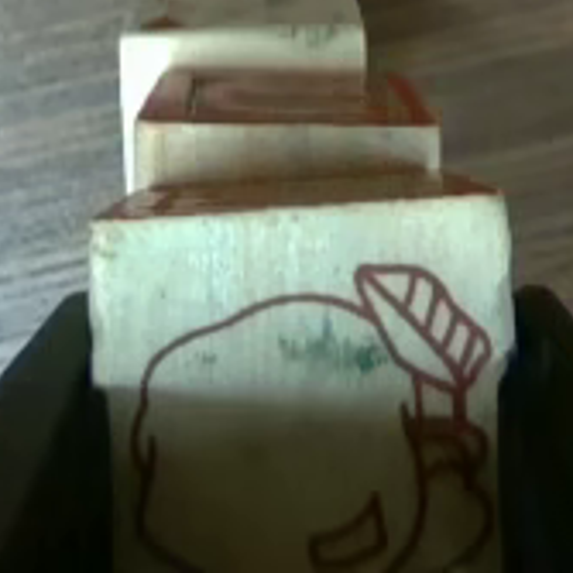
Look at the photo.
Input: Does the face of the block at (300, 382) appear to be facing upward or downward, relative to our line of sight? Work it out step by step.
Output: Normal (right, down, forward): x=0.04, y=0.16, z=-0.99
Result: downward
